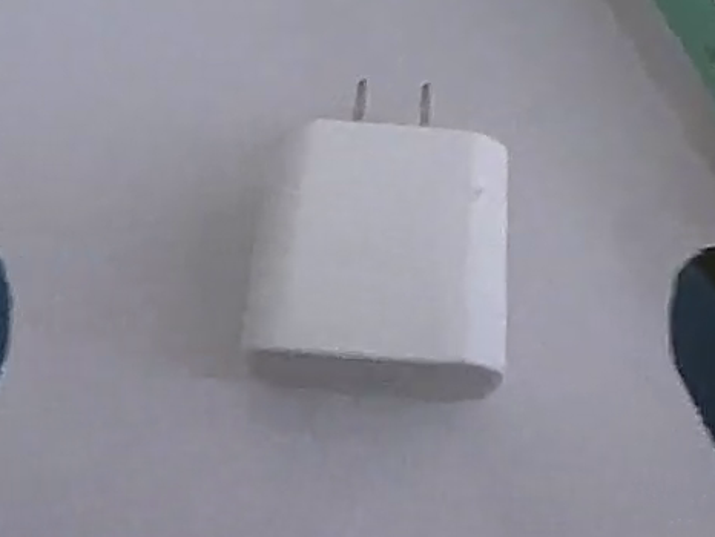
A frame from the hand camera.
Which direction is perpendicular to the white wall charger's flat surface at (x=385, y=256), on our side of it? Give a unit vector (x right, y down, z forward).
(0.04, -0.34, -0.94)
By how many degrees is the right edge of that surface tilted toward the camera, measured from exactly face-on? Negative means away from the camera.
-4
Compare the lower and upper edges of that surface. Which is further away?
Upper
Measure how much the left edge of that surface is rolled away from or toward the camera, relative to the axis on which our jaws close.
Toward by 1°
